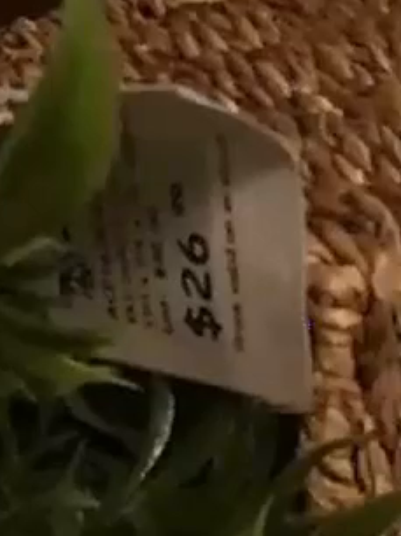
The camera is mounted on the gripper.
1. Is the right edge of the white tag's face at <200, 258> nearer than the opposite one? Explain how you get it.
Normal (right, down, forward): (-0.20, 0.08, -0.98)
Result: Yes
